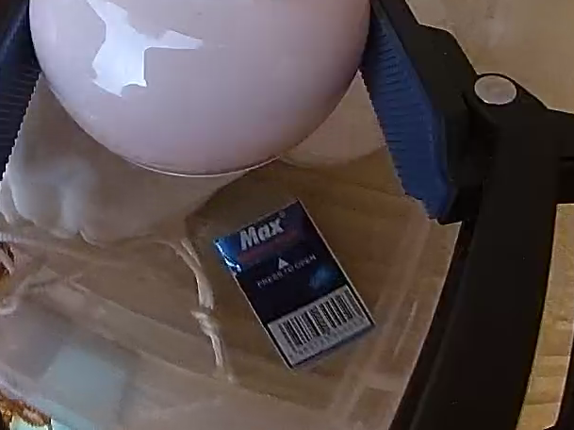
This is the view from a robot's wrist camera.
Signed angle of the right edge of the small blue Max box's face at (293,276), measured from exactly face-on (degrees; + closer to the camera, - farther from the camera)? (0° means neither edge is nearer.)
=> -3
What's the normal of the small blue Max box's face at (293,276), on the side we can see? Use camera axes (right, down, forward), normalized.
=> (0.05, -0.05, -1.00)
